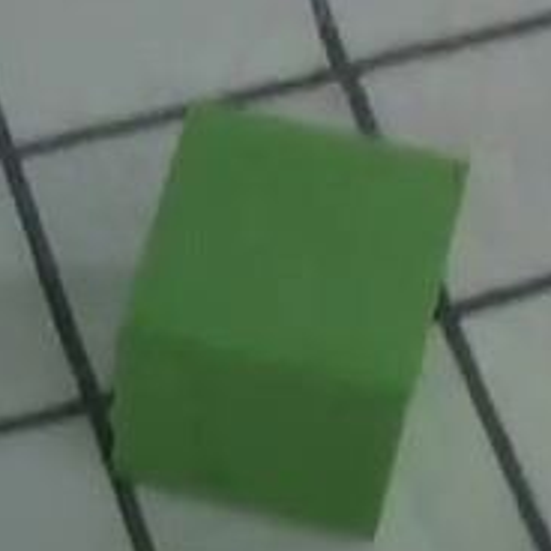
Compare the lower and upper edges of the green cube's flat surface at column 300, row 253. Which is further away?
Upper.
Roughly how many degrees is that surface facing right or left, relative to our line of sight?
Right by 2 deg.
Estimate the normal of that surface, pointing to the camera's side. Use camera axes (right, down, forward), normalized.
[0.03, -0.49, -0.87]
